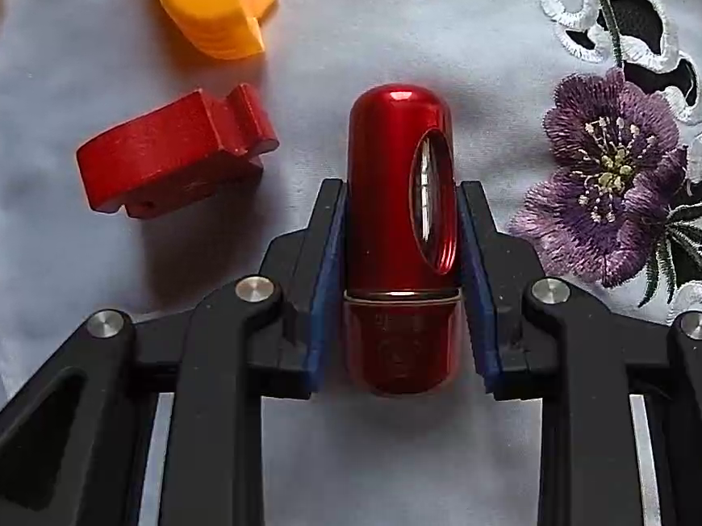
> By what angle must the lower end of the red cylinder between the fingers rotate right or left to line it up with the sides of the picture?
turn it left by 1°
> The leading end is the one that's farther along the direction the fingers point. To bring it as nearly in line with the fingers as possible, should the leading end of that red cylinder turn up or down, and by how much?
turn it down by 54°
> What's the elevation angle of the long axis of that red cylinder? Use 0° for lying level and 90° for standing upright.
2°
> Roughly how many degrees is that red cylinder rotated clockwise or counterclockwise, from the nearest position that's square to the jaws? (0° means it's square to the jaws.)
counterclockwise by 1°
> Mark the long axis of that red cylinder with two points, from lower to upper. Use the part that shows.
(405, 394) and (400, 84)
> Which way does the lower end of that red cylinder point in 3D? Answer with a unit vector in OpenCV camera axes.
x=0.00, y=1.00, z=0.03
